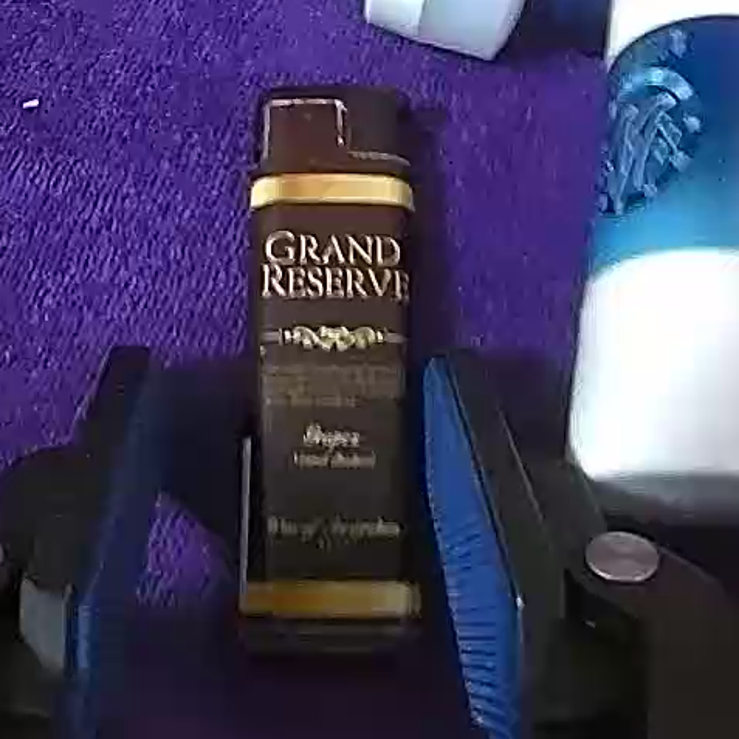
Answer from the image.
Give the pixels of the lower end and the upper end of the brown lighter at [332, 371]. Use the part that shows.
[327, 650] and [335, 89]

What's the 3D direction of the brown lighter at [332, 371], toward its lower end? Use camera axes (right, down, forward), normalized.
[0.00, 0.97, -0.23]

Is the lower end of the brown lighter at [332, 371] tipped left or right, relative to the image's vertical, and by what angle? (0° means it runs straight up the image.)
left by 1 degree

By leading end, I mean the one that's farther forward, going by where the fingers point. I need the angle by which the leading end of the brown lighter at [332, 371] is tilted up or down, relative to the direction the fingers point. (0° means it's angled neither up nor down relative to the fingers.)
up by 48 degrees

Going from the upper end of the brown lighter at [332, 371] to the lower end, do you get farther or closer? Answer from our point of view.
closer

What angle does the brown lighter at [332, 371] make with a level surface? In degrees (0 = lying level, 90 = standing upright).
2 degrees

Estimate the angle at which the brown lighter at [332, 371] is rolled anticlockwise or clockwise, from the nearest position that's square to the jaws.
clockwise by 2 degrees

